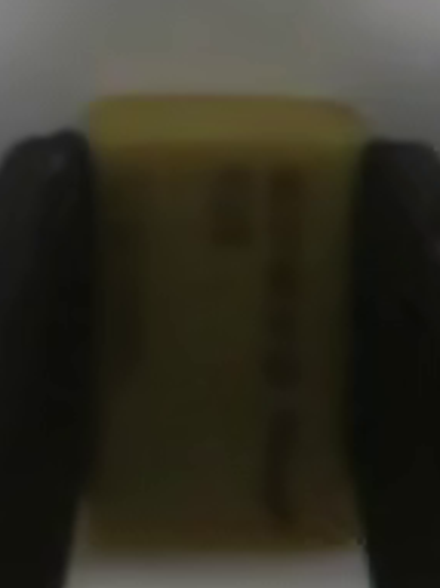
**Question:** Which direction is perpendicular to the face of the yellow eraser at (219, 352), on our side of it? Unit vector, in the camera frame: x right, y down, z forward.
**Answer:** [0.08, 0.25, -0.96]

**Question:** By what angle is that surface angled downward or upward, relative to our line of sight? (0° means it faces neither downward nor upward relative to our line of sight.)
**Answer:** Down by 17 deg

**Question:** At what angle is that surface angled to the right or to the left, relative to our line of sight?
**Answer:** Right by 5 deg

